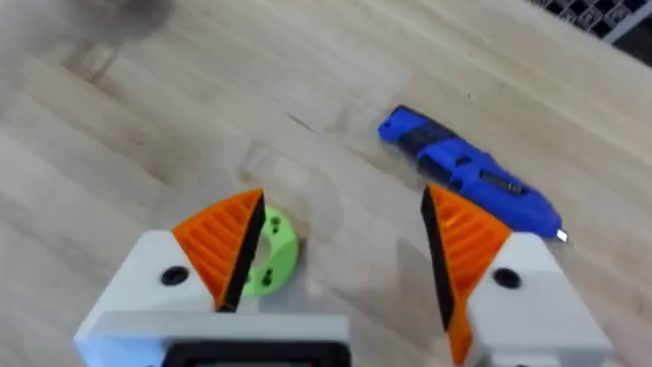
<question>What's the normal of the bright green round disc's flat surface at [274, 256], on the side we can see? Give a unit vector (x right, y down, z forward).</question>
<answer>x=0.06, y=-0.24, z=-0.97</answer>
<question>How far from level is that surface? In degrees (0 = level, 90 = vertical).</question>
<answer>2 degrees</answer>
